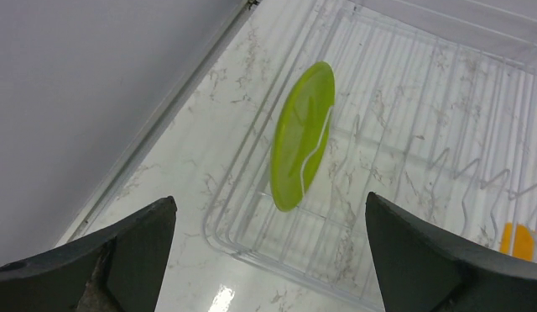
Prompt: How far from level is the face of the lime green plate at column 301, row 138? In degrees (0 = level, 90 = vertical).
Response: 74 degrees.

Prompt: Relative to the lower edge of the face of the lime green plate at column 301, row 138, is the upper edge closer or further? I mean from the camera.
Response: Closer.

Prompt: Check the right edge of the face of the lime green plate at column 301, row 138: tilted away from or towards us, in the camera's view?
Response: Away.

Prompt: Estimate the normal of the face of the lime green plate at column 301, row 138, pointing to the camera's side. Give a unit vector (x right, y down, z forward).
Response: (0.87, 0.27, -0.41)

